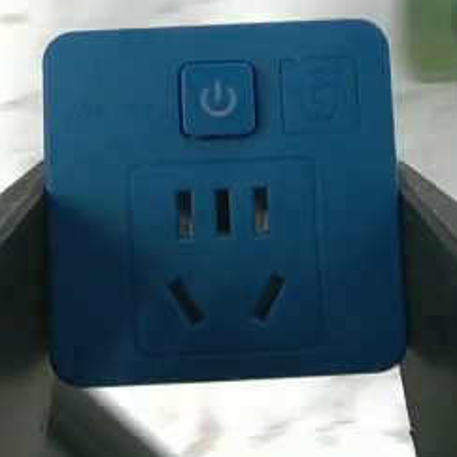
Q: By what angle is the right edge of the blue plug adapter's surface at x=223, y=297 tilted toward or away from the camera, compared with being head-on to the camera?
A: toward by 1°
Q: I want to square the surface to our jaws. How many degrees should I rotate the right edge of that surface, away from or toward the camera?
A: 0°
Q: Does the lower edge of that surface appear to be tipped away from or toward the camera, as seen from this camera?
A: away
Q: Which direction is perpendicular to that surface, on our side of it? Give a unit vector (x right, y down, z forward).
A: [-0.01, 0.12, -0.99]
